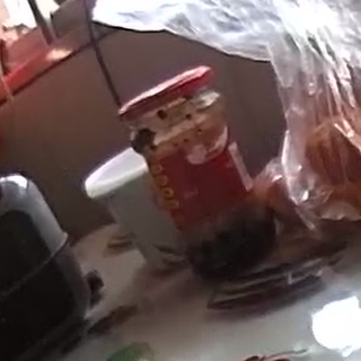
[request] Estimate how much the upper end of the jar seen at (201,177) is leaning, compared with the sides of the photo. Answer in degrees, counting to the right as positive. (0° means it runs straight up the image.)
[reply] -24
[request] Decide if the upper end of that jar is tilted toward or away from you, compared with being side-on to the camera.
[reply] Toward
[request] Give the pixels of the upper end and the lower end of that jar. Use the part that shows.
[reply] (161,84) and (245,271)
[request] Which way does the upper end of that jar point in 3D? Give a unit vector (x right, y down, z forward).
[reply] (-0.44, -0.88, -0.20)
